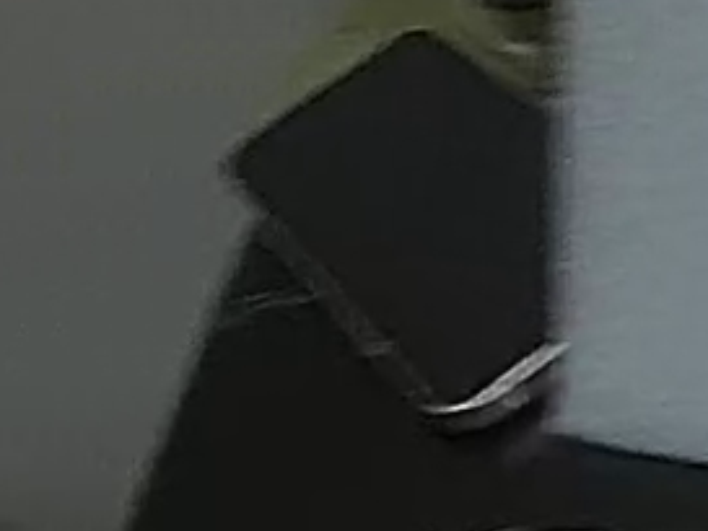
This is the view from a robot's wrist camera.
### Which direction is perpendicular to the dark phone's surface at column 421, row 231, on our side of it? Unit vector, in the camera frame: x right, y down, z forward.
(-0.42, -0.69, -0.58)

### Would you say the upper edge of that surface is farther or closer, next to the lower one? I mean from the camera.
Farther.

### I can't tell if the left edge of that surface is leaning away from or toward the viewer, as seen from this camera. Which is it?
Away from the viewer.

